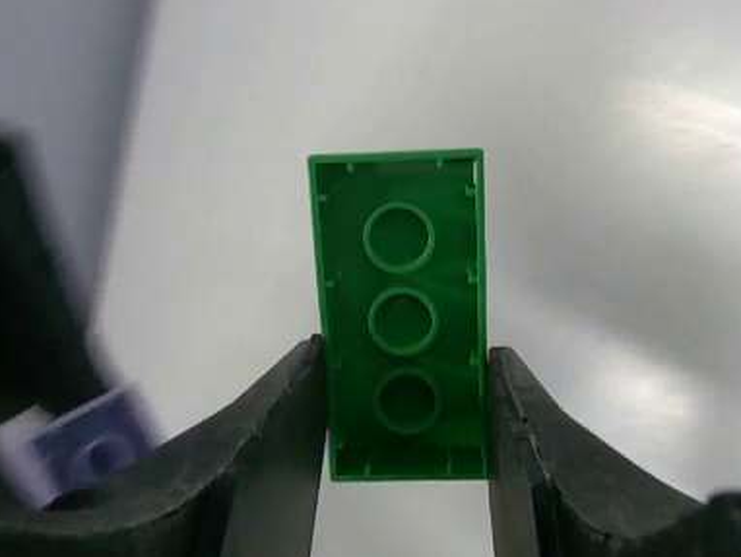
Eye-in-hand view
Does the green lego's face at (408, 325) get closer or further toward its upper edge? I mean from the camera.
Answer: closer
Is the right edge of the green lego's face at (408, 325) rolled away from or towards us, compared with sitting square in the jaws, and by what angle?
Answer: away by 3 deg
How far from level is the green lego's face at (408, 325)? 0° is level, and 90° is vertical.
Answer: 47 deg
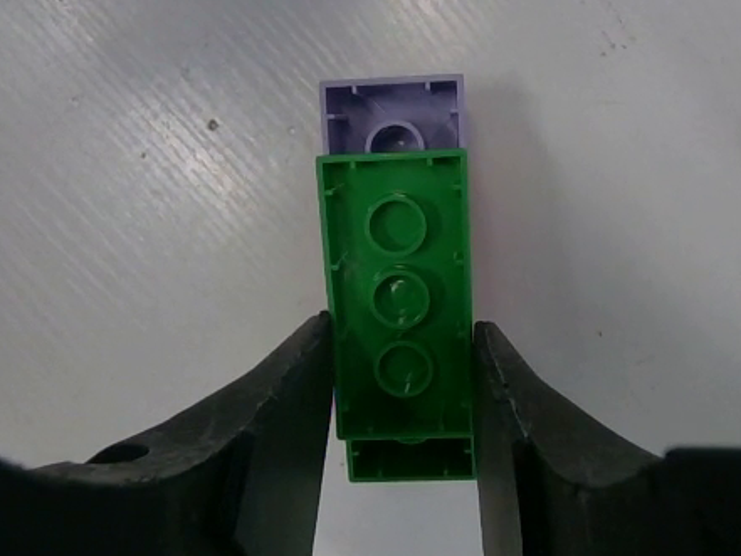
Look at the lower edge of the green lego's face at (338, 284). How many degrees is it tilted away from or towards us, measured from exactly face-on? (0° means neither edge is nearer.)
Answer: away by 8 deg
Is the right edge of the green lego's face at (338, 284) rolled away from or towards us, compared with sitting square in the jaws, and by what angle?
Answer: towards by 1 deg
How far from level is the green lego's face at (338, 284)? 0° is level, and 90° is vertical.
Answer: 7 deg
